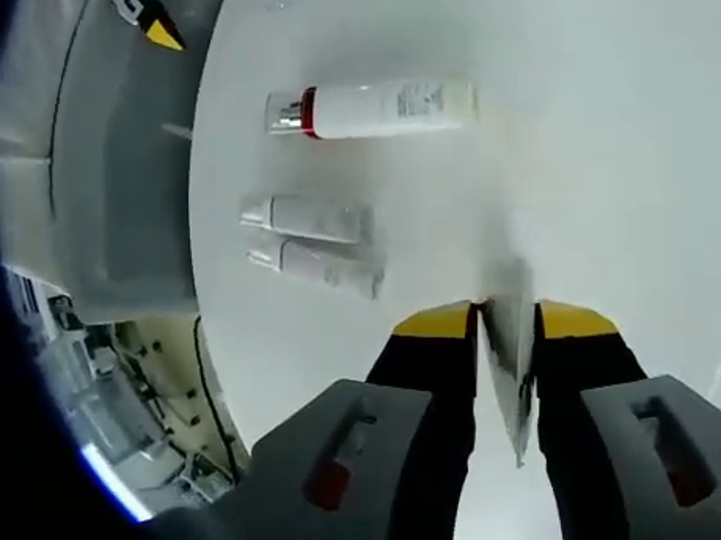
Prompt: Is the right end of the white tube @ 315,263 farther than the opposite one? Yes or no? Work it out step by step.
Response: Ends: right 381,281; left 250,242
Axis, left to right (right, down, forward): x=0.92, y=0.20, z=-0.34
Result: No

